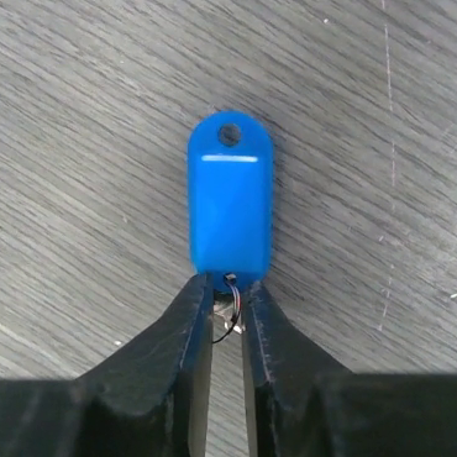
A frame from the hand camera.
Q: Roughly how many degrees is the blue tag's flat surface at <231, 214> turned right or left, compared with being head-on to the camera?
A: 5 degrees left
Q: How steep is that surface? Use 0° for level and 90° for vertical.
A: 7 degrees
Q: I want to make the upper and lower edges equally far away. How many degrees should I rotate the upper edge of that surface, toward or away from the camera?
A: turn it 18 degrees away from the camera
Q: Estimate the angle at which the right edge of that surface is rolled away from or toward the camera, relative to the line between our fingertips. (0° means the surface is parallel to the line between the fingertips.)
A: 4 degrees toward
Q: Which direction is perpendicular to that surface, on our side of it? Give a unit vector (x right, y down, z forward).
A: x=-0.09, y=0.34, z=-0.94
